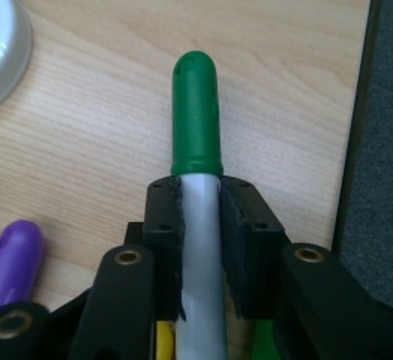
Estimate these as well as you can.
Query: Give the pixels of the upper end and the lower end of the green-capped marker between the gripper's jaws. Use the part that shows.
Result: (x=195, y=51) and (x=196, y=176)
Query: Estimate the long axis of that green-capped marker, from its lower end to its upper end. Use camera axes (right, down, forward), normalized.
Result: (-0.01, -0.98, 0.19)
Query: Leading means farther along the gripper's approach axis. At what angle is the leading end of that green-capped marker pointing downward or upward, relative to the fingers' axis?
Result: up by 61 degrees
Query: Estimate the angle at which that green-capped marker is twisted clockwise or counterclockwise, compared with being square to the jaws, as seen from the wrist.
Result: 0 degrees
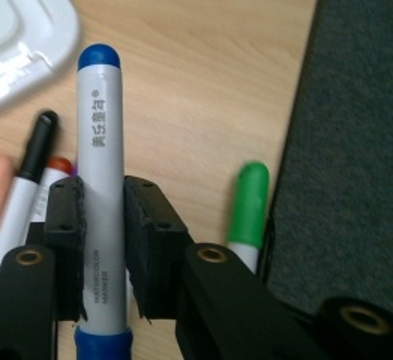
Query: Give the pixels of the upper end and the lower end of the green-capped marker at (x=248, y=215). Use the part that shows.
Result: (x=254, y=162) and (x=242, y=270)
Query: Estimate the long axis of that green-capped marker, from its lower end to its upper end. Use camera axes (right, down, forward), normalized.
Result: (0.13, -0.96, 0.26)
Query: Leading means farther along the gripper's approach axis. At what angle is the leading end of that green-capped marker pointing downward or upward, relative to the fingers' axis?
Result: up by 60 degrees
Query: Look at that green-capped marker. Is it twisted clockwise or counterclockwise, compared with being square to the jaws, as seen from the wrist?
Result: CW
